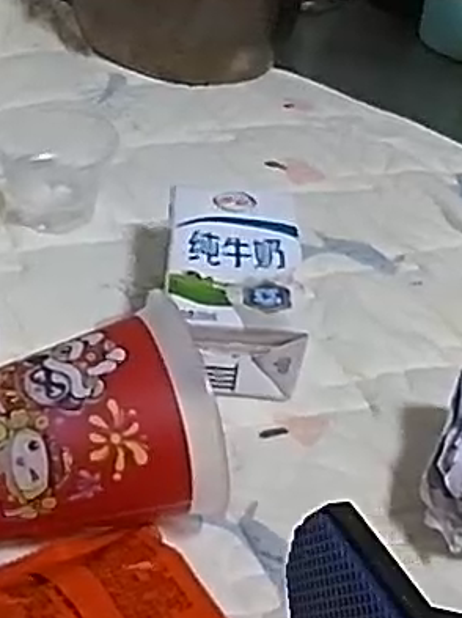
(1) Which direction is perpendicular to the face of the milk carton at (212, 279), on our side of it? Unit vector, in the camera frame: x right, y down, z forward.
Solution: x=0.15, y=-0.75, z=-0.64
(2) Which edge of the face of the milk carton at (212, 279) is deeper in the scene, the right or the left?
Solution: Right
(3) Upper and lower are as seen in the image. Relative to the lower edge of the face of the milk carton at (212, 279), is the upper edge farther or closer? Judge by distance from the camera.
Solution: Farther
